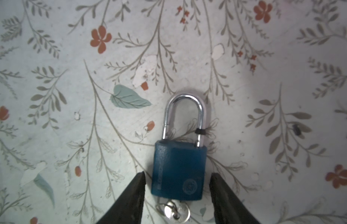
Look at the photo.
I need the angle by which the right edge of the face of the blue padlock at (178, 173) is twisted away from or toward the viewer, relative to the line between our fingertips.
toward by 3°

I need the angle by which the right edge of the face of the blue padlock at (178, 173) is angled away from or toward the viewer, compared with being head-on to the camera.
toward by 3°

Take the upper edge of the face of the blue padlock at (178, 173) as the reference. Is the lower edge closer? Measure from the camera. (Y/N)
N

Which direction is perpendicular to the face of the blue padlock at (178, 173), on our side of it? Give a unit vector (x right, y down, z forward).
x=-0.08, y=0.08, z=-0.99

